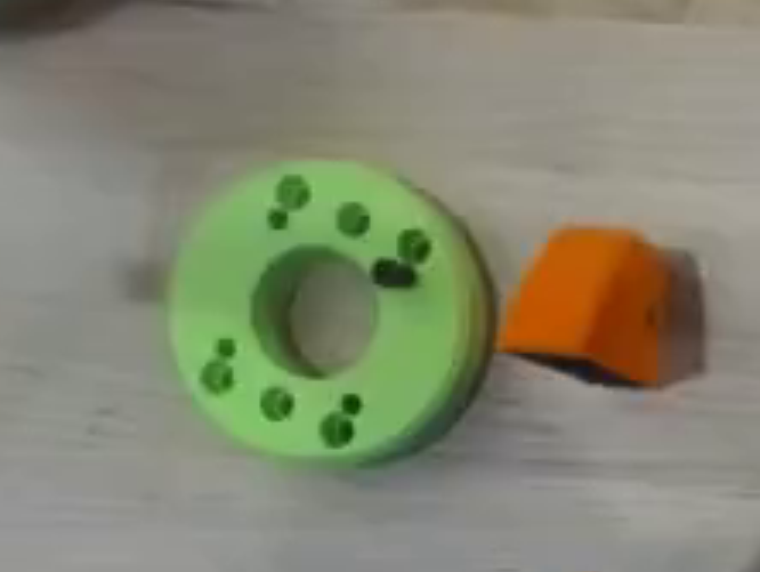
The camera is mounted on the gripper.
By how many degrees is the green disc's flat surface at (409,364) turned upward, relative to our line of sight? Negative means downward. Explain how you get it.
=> Normal (right, down, forward): x=-0.40, y=-0.16, z=-0.90
Result: 6
